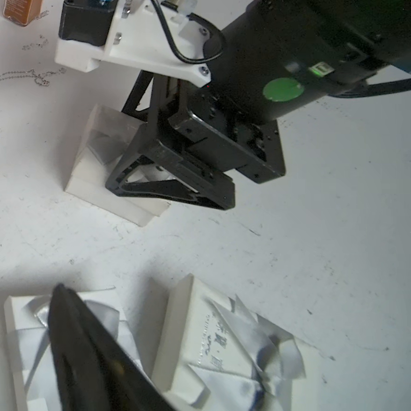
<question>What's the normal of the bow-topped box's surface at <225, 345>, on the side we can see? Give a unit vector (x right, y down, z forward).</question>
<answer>[0.44, -0.51, -0.74]</answer>
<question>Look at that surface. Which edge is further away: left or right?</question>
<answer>right</answer>
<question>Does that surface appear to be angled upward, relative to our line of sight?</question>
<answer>yes</answer>
